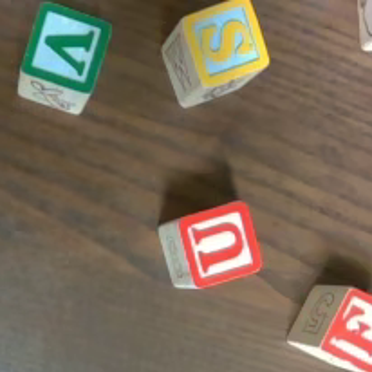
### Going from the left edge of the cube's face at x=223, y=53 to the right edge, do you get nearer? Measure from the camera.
no

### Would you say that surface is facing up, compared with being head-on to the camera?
yes

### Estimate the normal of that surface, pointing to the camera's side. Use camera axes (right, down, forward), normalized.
x=0.29, y=-0.12, z=-0.95

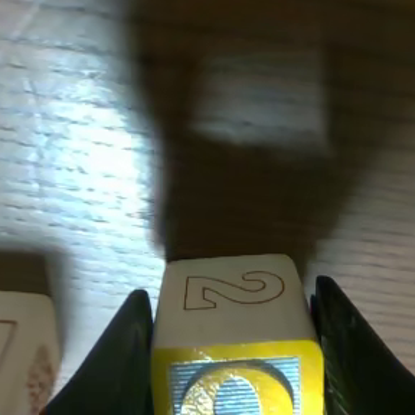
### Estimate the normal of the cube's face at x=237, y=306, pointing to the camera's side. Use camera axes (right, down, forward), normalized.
x=-0.07, y=-0.92, z=-0.38

